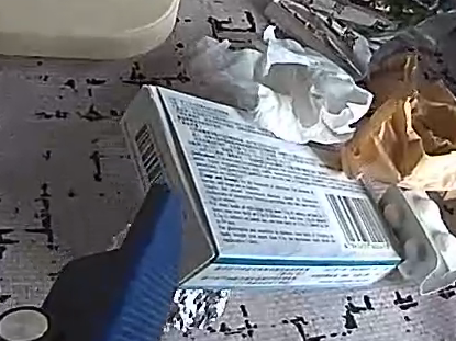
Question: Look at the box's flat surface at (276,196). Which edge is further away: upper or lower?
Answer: upper

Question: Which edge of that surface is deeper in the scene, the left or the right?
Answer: right

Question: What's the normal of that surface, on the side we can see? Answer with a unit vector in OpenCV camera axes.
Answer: x=0.64, y=-0.55, z=-0.54

